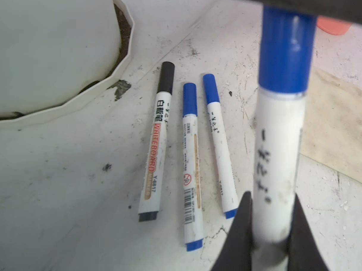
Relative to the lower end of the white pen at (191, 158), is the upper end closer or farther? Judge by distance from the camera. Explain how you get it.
Ends: upper (188, 83); lower (194, 250)
Axis, lower to upper (right, down, forward): [-0.05, -0.95, 0.32]
Result: farther
